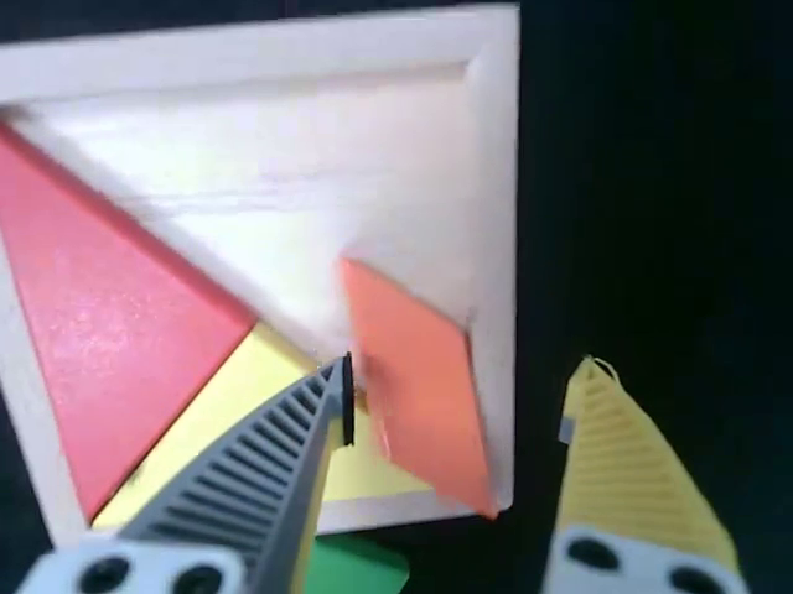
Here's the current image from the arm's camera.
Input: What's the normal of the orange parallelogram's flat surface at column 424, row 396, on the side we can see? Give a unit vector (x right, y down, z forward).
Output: x=0.06, y=0.28, z=-0.96
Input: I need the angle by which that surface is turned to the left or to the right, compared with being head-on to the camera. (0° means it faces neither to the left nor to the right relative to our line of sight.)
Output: 7 deg right
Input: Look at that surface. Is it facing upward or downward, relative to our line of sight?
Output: Down
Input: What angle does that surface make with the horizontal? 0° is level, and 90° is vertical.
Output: 3 deg
